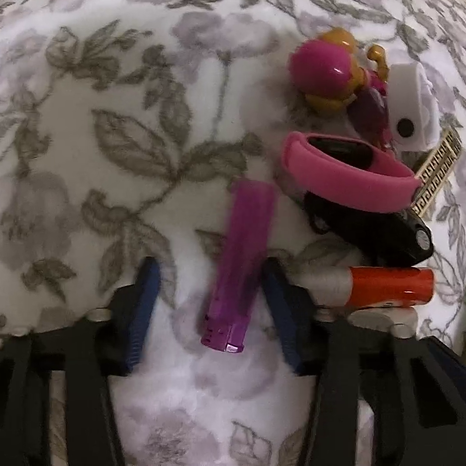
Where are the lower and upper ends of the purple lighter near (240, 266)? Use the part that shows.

(220, 351) and (256, 180)

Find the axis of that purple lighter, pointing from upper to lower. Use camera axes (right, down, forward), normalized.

[-0.20, 0.96, -0.18]

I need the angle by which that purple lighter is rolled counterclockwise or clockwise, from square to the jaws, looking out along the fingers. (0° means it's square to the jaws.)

Clockwise by 15 degrees

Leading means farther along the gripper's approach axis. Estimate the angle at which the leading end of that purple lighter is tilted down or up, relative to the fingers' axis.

Up by 57 degrees

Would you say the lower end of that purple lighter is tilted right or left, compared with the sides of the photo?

Left

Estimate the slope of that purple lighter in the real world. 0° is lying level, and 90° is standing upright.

7 degrees

